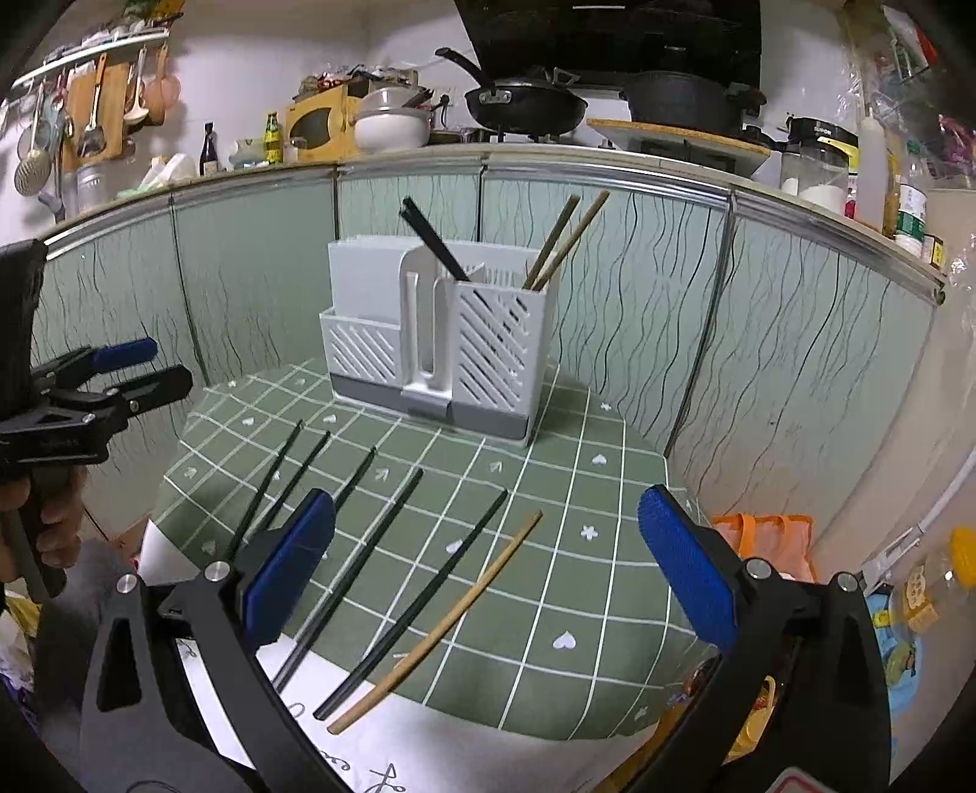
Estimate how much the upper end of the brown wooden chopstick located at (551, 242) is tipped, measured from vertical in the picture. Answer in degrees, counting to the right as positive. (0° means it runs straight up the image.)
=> 29
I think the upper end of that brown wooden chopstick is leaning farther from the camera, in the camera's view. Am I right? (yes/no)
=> no
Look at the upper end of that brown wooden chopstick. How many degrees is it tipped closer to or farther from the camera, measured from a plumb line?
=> closer by 25°
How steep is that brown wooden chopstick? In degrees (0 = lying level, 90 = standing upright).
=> 60°
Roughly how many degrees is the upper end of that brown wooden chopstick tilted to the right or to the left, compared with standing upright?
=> right by 20°
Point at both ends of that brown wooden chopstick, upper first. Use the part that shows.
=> (577, 194) and (524, 289)
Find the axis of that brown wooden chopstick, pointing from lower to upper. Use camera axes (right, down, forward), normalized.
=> x=0.30, y=-0.46, z=-0.84
